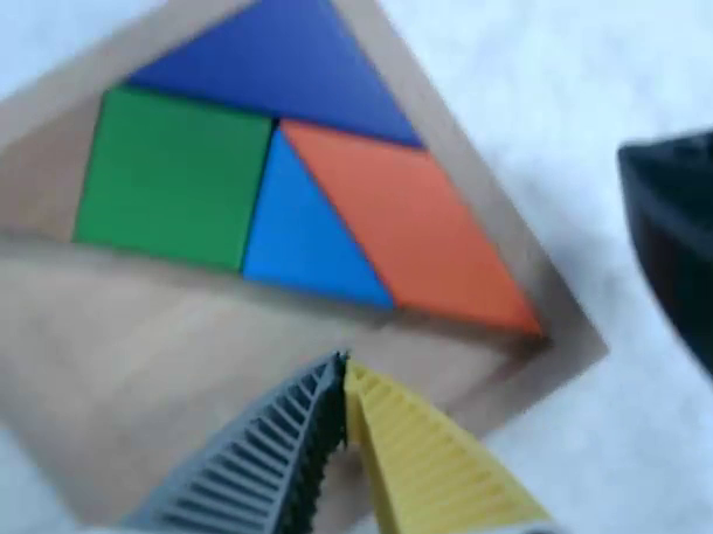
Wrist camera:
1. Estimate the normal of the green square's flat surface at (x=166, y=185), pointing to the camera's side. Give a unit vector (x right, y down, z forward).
x=-0.01, y=-0.03, z=-1.00
